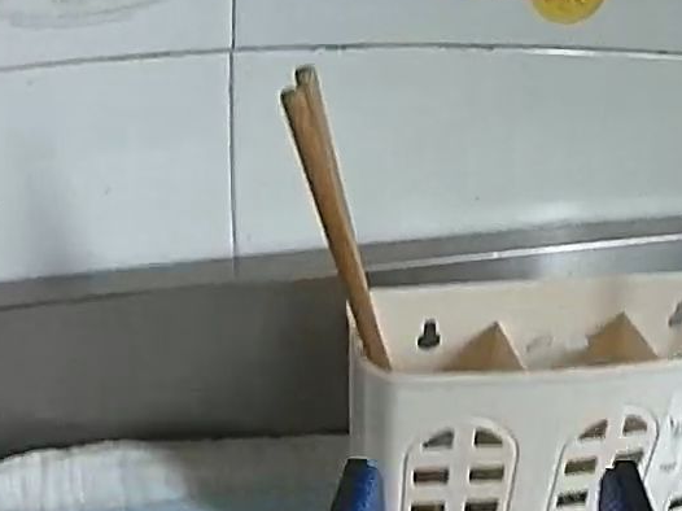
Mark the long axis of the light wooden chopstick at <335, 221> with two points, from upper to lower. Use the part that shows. <293, 69> and <381, 371>
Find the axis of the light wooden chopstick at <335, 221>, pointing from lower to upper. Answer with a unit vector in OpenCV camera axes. [-0.26, -0.83, -0.49]
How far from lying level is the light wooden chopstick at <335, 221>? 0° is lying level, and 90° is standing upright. 74 degrees
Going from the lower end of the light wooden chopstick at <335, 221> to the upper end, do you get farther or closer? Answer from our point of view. Closer
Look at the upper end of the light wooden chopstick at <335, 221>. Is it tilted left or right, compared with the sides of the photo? Left
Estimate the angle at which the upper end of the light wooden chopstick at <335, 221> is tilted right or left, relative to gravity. Left by 16 degrees
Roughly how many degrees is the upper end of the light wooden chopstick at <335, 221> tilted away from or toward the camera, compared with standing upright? Toward the camera by 3 degrees
